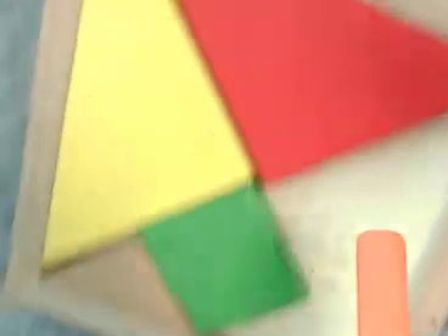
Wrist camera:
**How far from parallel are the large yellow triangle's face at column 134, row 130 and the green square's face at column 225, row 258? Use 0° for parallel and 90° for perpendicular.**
1°.

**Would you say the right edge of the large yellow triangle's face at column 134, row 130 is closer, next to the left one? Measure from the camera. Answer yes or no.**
Yes.

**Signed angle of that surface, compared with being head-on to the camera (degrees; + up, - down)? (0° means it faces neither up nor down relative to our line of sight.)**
-9

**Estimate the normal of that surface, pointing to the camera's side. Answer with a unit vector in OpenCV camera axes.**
(-0.34, 0.19, -0.92)

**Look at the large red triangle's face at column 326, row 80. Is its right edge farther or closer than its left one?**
Closer.

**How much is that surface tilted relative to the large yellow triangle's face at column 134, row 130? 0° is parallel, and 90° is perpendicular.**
1°.

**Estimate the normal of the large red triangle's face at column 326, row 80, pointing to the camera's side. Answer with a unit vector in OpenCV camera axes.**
(-0.33, 0.19, -0.92)

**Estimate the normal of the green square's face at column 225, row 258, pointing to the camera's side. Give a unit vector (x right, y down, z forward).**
(-0.34, 0.20, -0.92)

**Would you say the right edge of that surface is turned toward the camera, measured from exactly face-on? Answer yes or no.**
Yes.

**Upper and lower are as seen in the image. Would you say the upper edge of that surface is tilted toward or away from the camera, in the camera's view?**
Toward.

